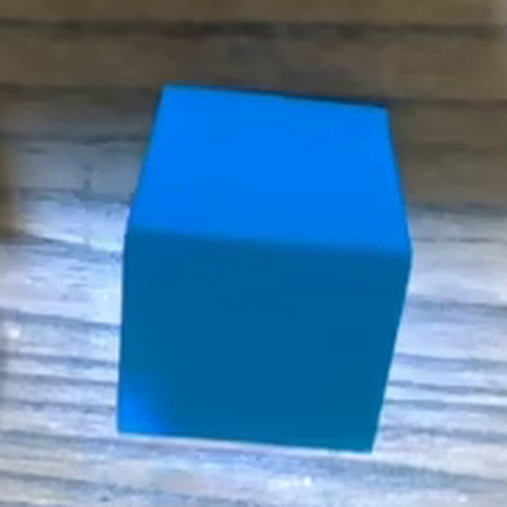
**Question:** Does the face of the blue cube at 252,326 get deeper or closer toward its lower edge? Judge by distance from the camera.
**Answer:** Deeper

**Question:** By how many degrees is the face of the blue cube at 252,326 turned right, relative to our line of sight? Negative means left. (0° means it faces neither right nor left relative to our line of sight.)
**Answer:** -1

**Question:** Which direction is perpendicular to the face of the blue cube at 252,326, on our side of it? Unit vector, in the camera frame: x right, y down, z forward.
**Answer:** [-0.01, 0.54, -0.84]

